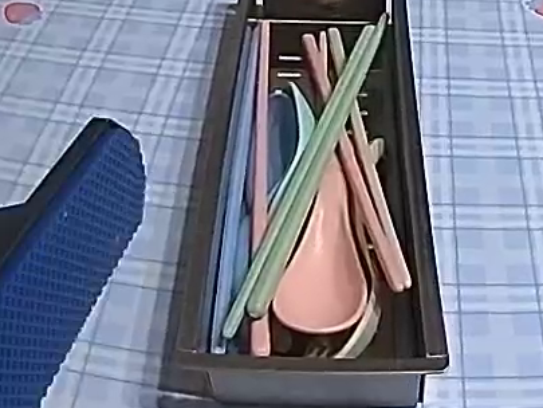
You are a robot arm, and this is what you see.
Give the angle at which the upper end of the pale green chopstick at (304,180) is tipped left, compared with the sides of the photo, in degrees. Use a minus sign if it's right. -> -24
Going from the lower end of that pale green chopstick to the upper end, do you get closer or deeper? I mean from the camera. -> Deeper
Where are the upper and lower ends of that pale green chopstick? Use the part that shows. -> (377,17) and (233,340)
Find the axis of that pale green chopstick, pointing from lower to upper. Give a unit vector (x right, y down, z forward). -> [0.33, -0.68, 0.66]
